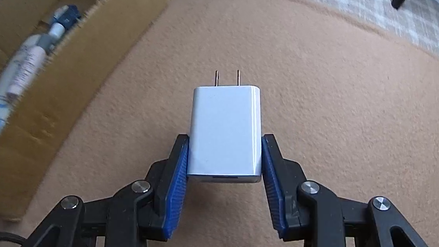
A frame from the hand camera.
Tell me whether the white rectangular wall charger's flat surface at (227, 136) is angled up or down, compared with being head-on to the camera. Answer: Up.
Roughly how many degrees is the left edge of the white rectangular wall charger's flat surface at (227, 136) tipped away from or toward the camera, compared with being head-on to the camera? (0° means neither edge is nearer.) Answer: 5° away.
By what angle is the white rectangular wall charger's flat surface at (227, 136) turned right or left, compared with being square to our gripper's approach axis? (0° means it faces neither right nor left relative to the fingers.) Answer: 8° left.
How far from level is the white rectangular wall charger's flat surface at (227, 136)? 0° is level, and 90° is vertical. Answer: 8°.
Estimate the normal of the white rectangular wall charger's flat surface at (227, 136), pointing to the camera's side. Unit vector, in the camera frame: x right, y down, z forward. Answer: [-0.12, -0.28, -0.95]
